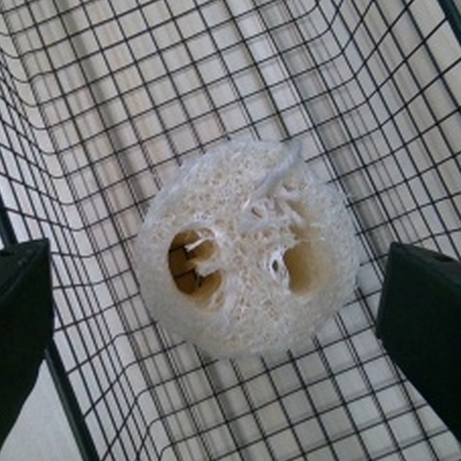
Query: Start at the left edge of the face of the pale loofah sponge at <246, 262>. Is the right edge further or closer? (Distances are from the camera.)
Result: Further.
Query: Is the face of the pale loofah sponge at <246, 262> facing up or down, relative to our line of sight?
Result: Down.
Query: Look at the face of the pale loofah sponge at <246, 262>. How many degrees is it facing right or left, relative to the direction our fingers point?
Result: 2° left.
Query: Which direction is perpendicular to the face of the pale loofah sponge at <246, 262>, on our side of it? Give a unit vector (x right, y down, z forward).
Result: (0.11, 0.15, -0.98)
